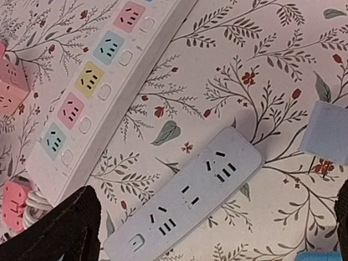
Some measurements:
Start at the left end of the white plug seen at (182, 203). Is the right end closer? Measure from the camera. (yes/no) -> yes
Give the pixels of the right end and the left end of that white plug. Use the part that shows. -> (247, 141) and (112, 260)
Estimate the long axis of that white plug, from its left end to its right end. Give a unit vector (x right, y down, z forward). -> [0.69, -0.69, -0.21]
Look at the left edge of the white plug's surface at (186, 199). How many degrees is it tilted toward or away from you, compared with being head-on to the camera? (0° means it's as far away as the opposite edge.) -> 24° away from me
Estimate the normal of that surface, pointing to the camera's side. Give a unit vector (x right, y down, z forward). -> [-0.45, -0.18, -0.88]
